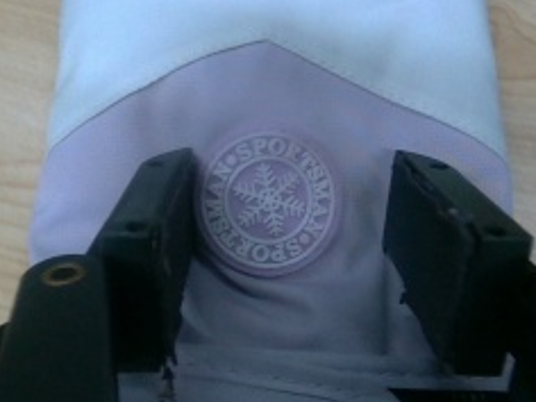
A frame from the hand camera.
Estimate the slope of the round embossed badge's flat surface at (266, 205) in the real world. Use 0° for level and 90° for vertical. 15 degrees.
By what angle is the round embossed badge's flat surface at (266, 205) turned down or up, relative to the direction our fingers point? 26 degrees up.
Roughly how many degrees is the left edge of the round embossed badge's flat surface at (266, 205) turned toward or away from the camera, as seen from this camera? 2 degrees away from the camera.
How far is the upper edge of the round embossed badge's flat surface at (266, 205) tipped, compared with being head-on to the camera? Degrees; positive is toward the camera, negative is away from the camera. -4
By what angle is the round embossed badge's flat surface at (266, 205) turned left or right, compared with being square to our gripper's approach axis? 6 degrees left.
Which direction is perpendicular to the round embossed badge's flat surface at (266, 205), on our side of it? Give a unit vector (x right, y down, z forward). (-0.04, -0.07, -1.00)
